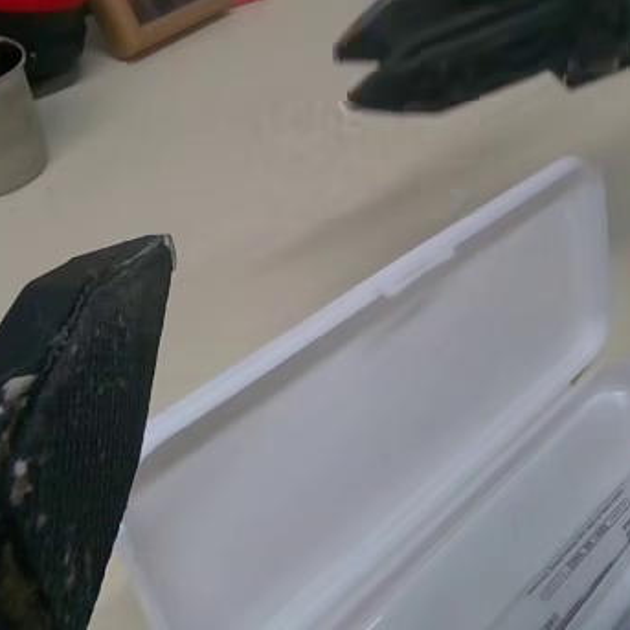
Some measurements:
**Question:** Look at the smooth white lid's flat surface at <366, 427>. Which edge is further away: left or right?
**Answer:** The right edge

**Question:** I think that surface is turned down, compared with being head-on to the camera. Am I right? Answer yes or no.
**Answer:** Yes

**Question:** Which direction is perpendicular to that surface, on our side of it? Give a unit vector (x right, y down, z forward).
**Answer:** (0.62, 0.40, -0.68)

